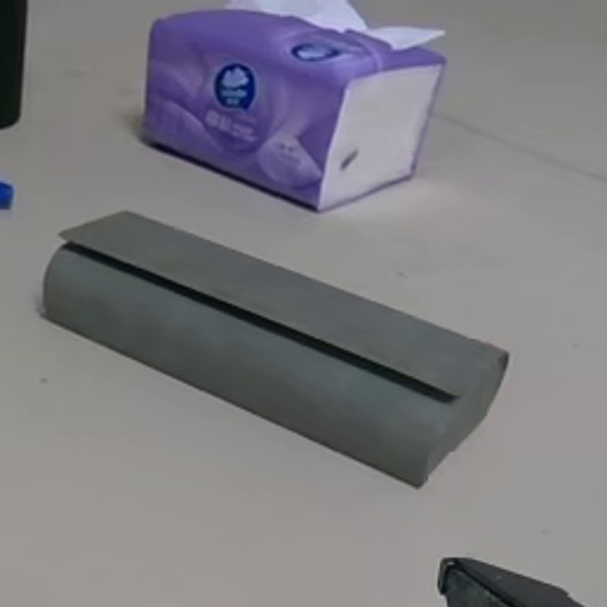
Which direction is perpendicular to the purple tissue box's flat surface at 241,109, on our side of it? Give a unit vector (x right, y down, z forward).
x=-0.56, y=0.22, z=-0.80
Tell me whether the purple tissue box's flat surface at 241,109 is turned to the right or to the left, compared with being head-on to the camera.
left
